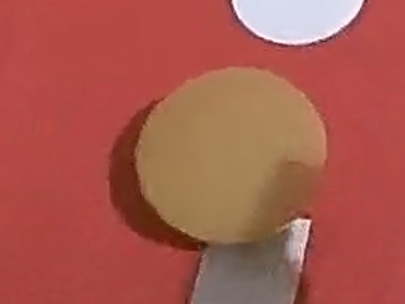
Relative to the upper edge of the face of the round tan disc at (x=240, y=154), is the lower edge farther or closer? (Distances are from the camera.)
closer

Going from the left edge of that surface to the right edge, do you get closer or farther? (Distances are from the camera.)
closer

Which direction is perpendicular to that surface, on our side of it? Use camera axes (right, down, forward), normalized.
(-0.19, -0.37, -0.91)

